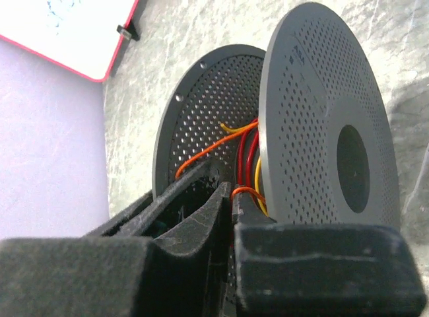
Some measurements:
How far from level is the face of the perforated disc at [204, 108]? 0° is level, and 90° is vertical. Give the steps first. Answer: Normal (right, down, forward): [0.49, -0.09, -0.86]
Up: [-0.74, 0.00, -0.68]
Result: 77 degrees
